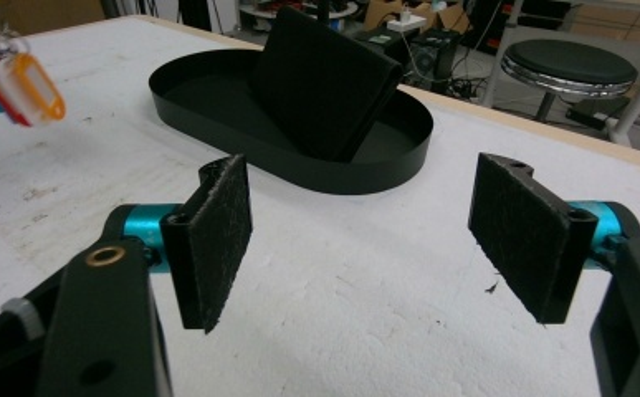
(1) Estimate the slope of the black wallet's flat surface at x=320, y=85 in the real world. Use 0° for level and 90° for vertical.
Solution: 58 degrees.
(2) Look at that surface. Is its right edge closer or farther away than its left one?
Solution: Closer.
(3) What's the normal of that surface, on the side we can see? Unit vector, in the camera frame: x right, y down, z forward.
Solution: x=-0.72, y=-0.13, z=-0.68
